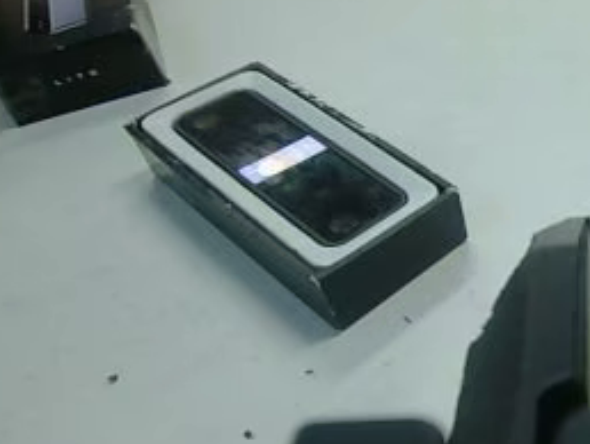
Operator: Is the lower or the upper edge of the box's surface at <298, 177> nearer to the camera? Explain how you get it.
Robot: Normal (right, down, forward): [-0.28, -0.71, -0.65]
Result: lower
